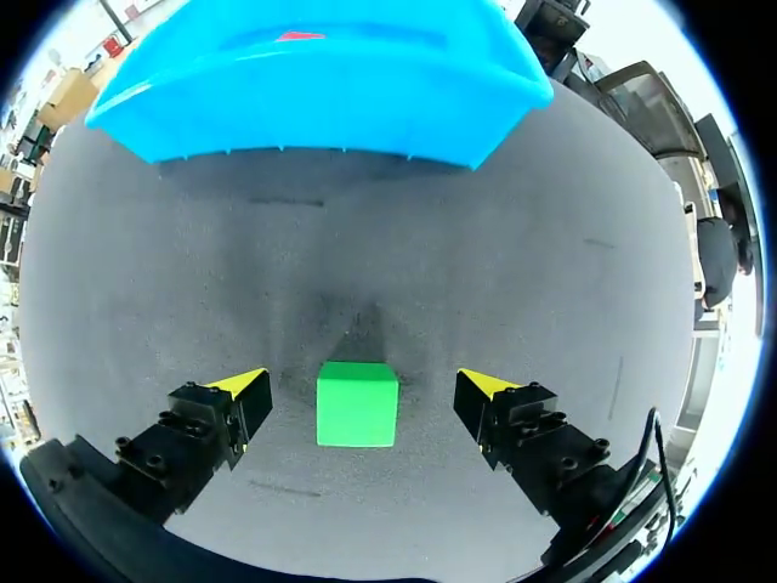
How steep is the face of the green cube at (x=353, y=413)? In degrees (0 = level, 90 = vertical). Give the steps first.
Normal (right, down, forward): (0.13, -0.06, -0.99)
Up: (0.12, -0.05, -0.99)
Result: 1 deg.
